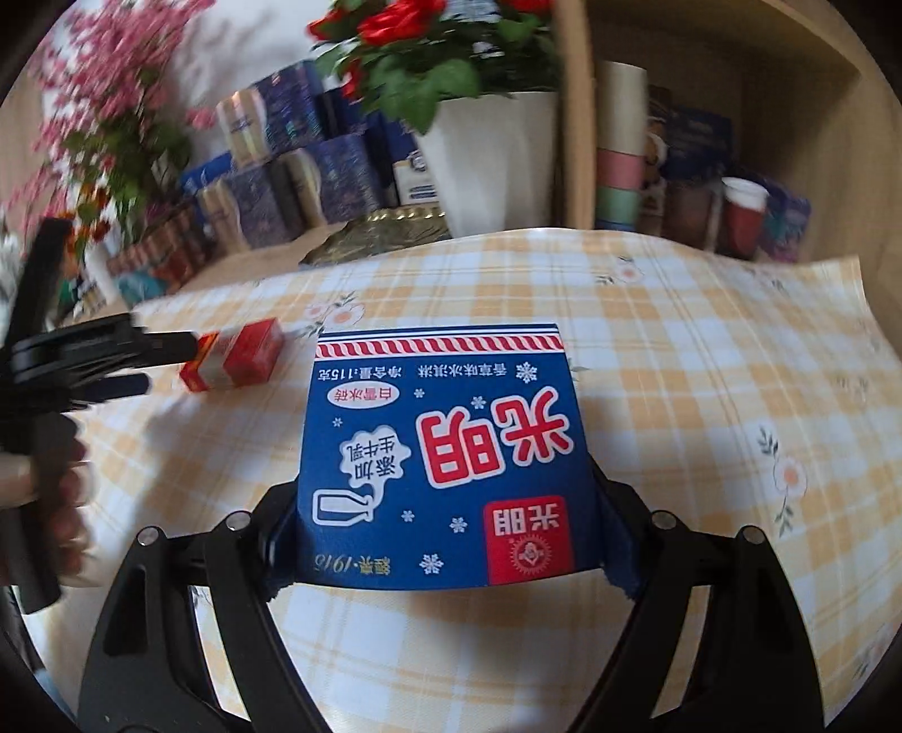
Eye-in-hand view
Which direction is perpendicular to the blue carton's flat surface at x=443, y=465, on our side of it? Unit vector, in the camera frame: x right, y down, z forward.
x=0.02, y=-0.54, z=-0.84
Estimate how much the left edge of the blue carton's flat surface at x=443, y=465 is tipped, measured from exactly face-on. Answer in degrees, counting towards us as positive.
0
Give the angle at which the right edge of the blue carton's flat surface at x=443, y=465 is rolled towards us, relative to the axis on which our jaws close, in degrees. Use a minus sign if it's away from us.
-1
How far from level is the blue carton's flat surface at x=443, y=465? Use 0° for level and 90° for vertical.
16°
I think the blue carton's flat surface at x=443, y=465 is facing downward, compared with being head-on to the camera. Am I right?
no
